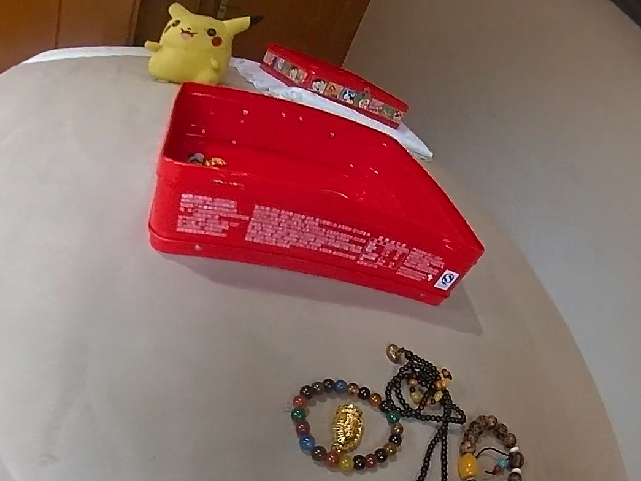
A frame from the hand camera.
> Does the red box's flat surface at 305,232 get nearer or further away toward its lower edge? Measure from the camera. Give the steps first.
Normal (right, down, forward): x=0.21, y=0.59, z=-0.78
Result: Further away.
